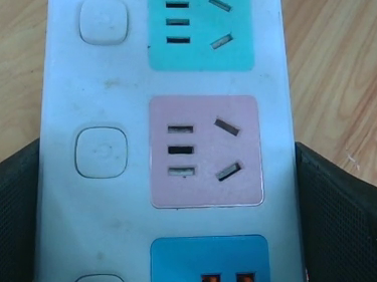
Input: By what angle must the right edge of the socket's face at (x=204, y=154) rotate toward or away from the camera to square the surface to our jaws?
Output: Turn it toward the camera by 5°
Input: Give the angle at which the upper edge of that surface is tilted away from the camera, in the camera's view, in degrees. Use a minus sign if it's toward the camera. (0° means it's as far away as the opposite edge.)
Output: 8
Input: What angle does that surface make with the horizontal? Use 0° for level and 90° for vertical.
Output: 1°
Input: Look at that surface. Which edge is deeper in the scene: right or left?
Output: Right
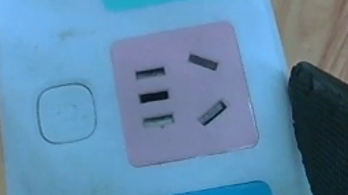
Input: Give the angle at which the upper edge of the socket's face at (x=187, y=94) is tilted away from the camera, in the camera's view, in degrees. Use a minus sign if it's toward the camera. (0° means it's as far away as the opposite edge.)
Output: 9
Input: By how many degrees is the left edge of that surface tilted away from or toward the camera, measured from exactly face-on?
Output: Toward by 1°
